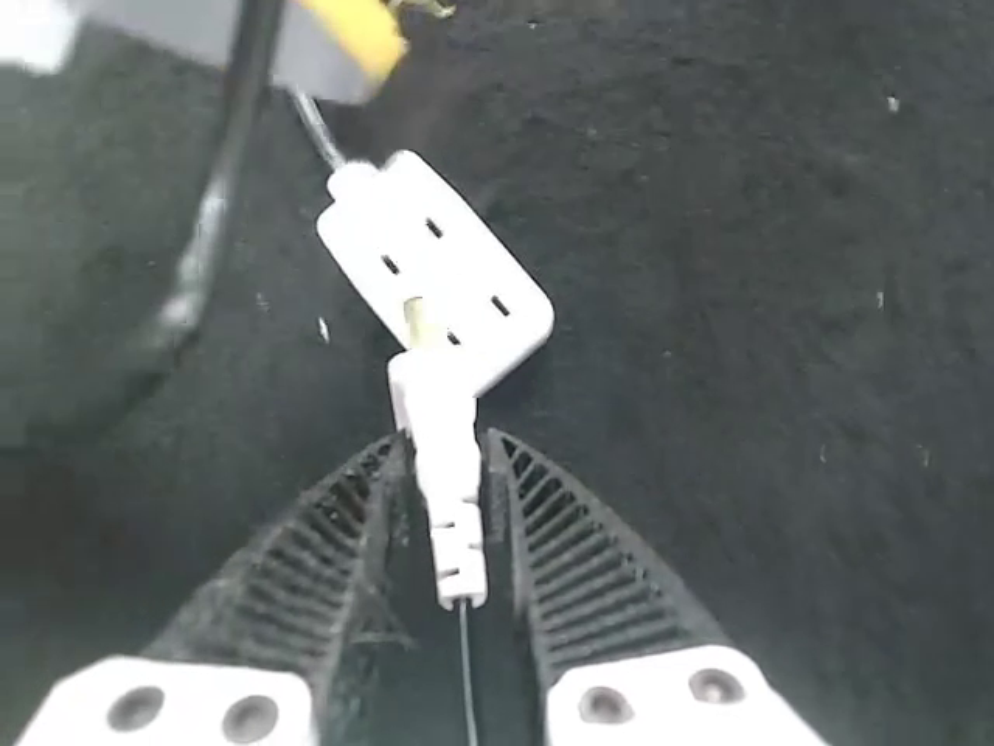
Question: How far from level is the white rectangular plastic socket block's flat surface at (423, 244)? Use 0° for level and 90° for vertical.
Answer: 6 degrees.

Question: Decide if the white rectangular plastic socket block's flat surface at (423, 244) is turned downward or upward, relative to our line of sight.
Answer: Upward.

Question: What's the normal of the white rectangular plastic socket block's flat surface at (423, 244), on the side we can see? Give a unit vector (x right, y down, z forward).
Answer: x=-0.04, y=-0.14, z=-0.99

